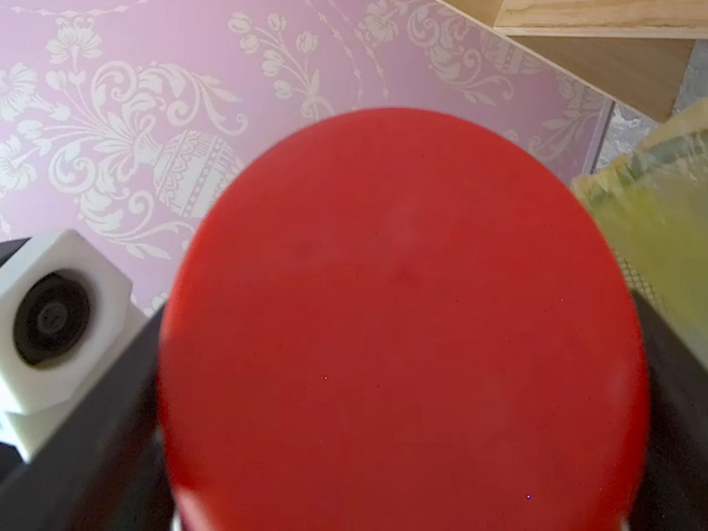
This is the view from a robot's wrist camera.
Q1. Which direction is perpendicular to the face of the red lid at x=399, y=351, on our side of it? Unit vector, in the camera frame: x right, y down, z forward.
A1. [0.02, -0.23, -0.97]

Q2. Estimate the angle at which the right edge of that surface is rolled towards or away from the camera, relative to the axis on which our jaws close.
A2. away from the camera by 4°

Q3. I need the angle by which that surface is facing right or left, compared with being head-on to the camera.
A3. right by 5°

